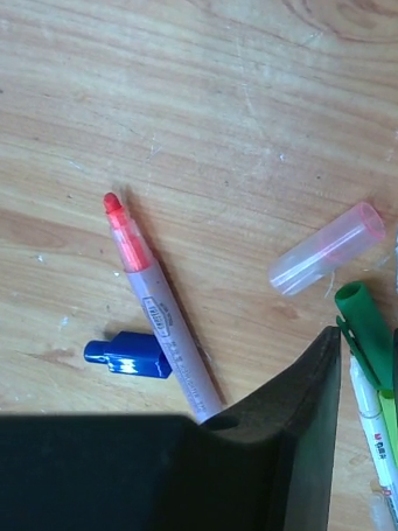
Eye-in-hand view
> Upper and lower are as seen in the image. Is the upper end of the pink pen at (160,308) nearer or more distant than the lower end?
Nearer
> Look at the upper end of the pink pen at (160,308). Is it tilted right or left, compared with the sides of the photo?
Left
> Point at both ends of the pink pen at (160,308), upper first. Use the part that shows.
(108,193) and (211,417)
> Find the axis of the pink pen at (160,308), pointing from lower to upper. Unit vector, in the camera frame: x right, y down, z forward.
[-0.32, -0.87, -0.37]
